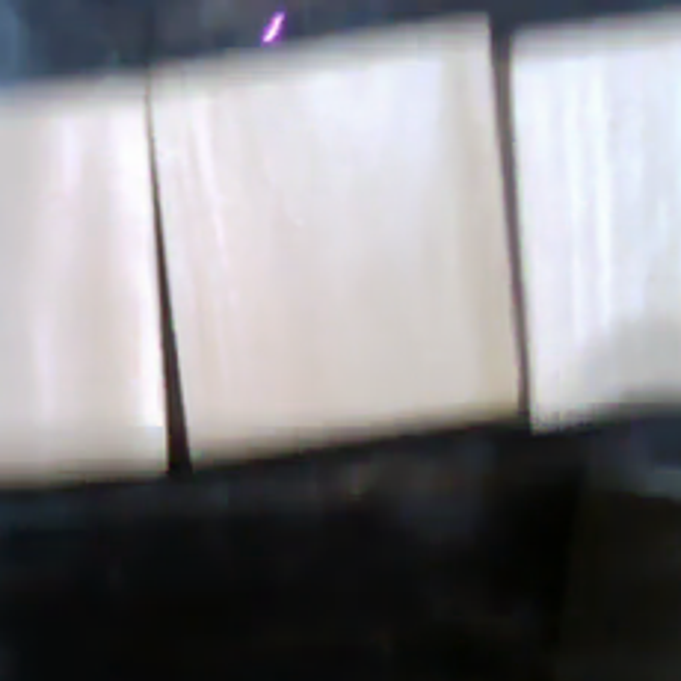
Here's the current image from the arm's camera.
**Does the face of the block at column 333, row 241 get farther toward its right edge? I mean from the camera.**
Yes

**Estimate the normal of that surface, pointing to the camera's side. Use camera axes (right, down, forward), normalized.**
(0.29, -0.01, -0.96)

